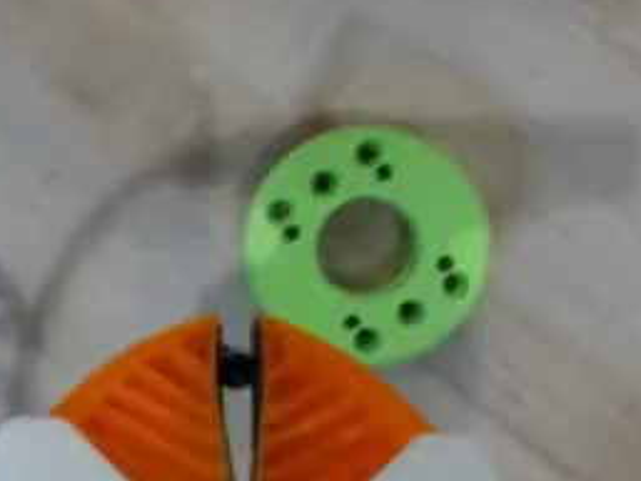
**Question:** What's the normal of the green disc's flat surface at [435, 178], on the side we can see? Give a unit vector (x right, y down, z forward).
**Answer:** [0.08, 0.09, -0.99]

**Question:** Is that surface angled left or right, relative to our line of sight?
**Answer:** right

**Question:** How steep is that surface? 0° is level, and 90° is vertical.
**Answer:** 1 degree

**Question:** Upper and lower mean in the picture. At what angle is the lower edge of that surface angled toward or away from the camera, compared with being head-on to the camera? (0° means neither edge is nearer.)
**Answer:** 2 degrees away from the camera

